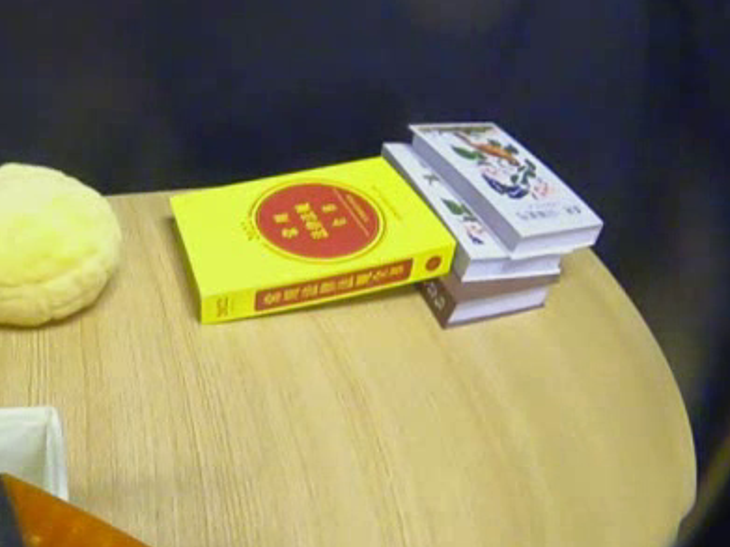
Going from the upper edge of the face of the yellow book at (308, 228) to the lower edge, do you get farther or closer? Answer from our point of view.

Closer.

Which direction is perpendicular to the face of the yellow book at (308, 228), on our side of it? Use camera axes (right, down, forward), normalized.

[0.14, -0.73, -0.67]

